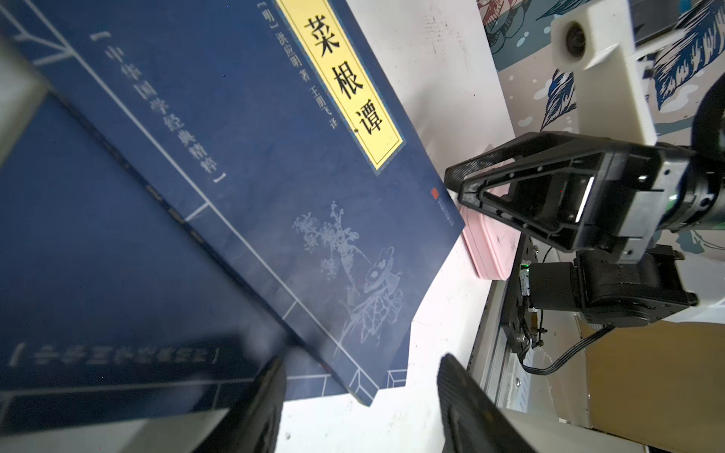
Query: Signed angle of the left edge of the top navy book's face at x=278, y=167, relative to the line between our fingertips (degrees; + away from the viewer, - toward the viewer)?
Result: -40
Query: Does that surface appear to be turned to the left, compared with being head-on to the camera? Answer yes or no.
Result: no
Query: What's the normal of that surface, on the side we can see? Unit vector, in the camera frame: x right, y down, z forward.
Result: [0.65, -0.08, -0.75]
